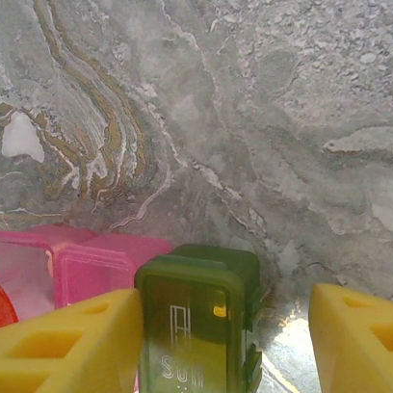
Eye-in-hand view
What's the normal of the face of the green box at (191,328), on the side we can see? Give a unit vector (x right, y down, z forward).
[-0.34, 0.19, -0.92]
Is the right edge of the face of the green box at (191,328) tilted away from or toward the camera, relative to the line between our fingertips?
toward
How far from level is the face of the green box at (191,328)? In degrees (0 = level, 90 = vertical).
6°
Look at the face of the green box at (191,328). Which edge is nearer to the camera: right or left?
right
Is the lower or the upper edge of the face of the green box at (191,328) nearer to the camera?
upper
